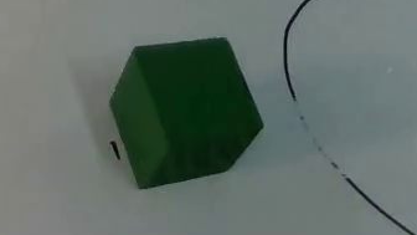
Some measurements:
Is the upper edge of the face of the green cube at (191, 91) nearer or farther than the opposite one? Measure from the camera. Farther.
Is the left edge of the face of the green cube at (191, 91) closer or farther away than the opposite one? Closer.
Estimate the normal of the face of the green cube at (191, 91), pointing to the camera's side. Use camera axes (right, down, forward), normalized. [0.31, -0.44, -0.84]
